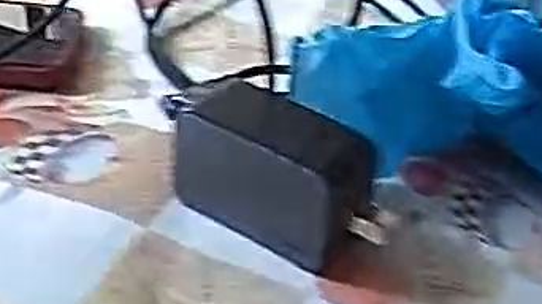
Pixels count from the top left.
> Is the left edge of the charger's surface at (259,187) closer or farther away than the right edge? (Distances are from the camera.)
Farther away.
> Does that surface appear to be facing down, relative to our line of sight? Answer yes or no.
Yes.
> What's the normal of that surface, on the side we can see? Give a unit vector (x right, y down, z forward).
x=-0.50, y=0.36, z=-0.79
